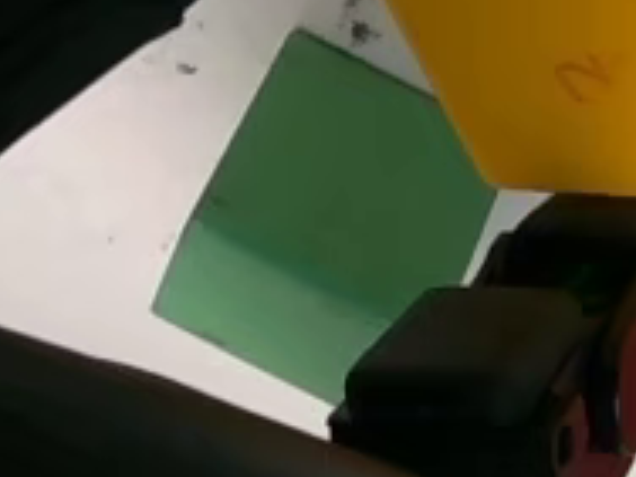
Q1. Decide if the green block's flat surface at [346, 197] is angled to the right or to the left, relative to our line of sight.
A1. Right.

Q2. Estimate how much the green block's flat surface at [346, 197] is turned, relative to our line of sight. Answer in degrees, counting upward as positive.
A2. 28

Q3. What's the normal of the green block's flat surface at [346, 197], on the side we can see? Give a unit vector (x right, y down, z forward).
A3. (0.24, -0.42, -0.87)

